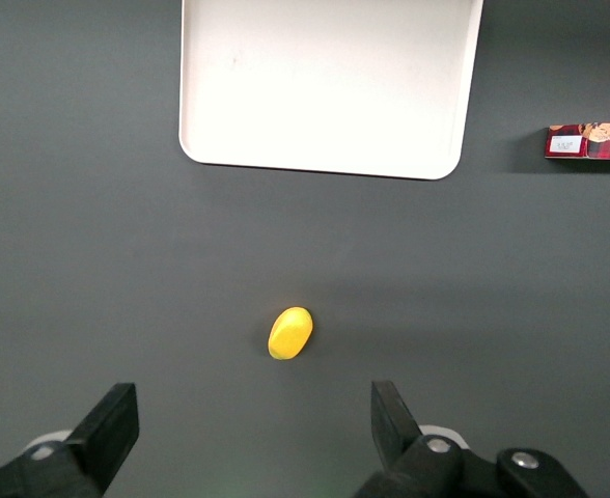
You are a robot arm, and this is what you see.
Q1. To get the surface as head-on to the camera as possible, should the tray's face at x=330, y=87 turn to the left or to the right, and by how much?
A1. Turn it 5 deg left.

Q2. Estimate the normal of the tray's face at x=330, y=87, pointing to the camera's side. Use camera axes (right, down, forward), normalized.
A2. [0.03, 0.20, -0.98]

